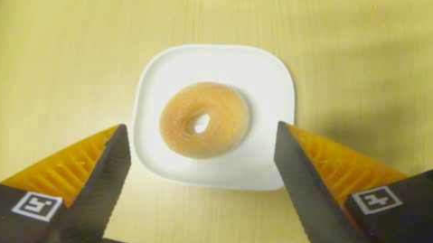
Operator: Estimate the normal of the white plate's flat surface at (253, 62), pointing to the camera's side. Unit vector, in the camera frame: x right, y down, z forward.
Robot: [-0.12, -0.03, -0.99]
